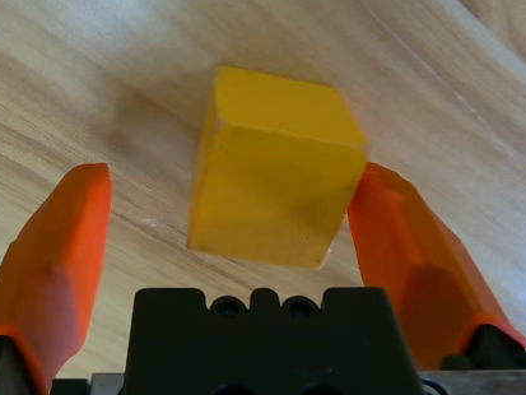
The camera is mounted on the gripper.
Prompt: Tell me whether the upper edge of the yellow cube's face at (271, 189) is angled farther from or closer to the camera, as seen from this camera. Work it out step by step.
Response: Normal (right, down, forward): (0.10, 0.58, -0.81)
Result: closer

